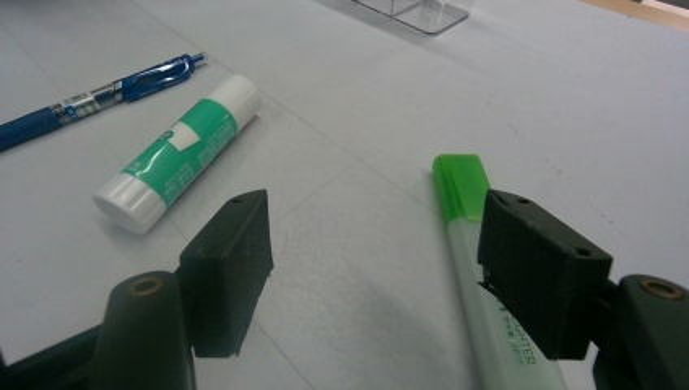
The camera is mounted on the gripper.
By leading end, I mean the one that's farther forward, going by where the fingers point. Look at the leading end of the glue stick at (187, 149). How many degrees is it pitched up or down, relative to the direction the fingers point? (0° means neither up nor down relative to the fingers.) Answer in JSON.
{"direction": "up", "degrees": 33}

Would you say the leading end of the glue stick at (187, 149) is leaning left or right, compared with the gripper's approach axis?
right

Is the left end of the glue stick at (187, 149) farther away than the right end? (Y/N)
N

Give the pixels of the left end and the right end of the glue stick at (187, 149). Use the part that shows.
(113, 220) and (254, 85)

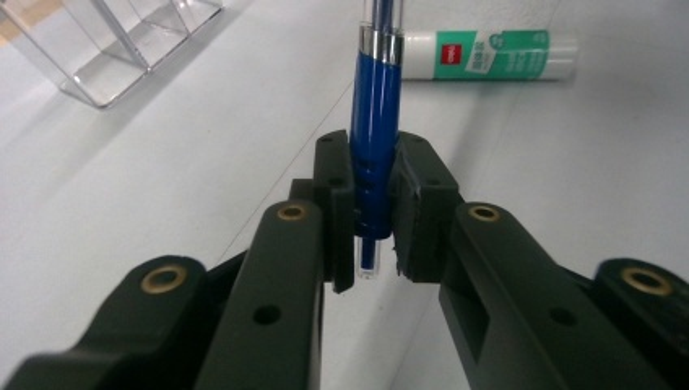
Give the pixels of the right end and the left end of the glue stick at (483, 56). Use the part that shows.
(575, 56) and (403, 56)

